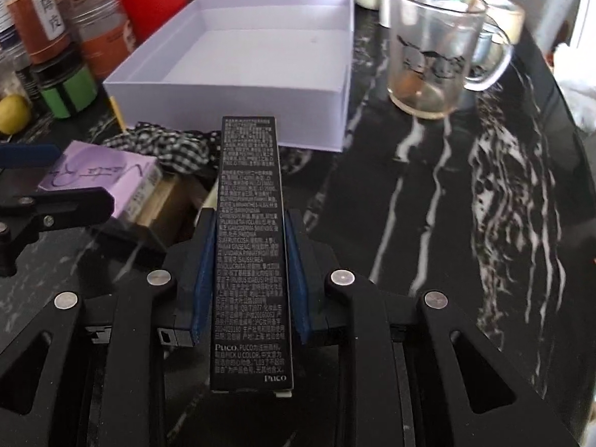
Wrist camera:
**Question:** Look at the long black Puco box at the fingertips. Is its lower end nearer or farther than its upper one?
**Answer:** Nearer

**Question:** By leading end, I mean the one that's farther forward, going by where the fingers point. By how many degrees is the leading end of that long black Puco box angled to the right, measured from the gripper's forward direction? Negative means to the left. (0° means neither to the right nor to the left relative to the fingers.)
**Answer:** 0

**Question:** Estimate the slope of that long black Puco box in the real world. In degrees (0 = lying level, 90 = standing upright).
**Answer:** 3°

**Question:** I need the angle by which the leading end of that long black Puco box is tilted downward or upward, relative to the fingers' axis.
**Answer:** Upward by 31°

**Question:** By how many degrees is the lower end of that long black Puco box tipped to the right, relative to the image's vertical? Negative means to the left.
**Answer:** 0

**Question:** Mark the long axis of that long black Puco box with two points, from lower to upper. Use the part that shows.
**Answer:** (x=251, y=392) and (x=249, y=116)

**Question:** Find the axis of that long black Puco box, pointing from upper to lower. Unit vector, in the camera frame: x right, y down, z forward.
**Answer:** (0.09, 0.89, -0.45)

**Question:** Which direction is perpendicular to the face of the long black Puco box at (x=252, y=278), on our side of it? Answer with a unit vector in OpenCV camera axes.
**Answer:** (0.10, -0.46, -0.88)

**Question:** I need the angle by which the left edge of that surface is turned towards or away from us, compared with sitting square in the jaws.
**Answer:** Away from us by 2°

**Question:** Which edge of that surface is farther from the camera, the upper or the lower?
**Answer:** The upper edge

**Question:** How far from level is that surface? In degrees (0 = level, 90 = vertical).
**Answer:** 8°

